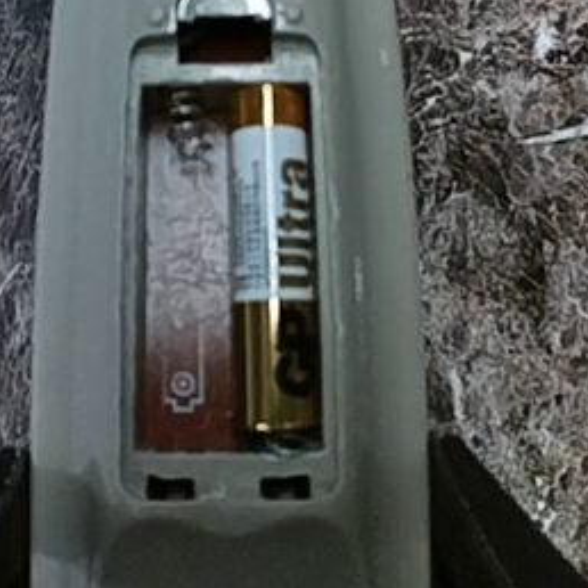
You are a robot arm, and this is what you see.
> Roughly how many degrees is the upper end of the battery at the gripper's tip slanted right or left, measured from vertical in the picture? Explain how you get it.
Ends: upper [269, 86]; lower [280, 437]
Result: left by 2°
